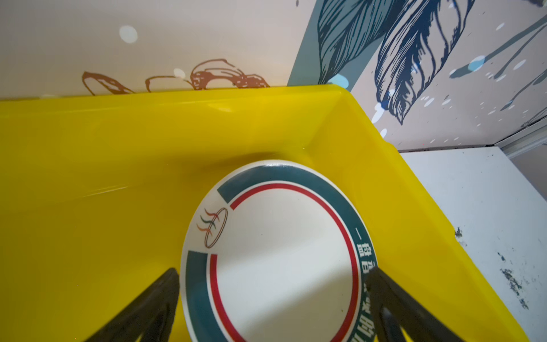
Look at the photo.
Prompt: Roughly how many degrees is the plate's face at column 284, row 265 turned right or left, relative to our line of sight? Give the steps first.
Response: Normal (right, down, forward): x=0.29, y=-0.47, z=-0.84
Result: right by 19°

